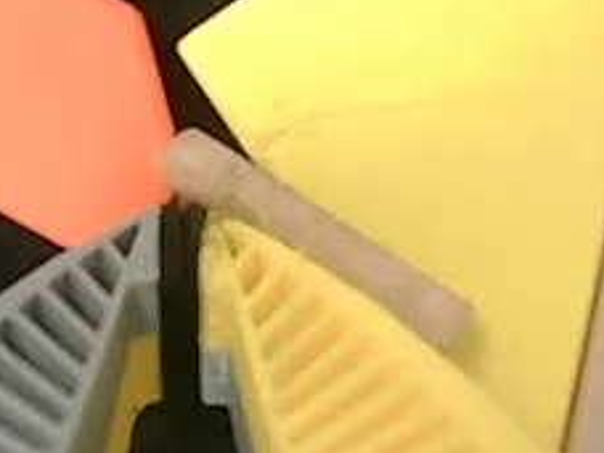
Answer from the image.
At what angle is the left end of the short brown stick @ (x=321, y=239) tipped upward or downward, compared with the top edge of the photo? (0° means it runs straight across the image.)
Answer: 31° upward.
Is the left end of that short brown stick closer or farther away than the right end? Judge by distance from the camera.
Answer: Closer.
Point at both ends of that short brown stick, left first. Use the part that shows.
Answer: (x=166, y=147) and (x=482, y=335)
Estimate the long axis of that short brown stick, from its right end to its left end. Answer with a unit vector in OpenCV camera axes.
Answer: (-0.85, -0.50, -0.17)
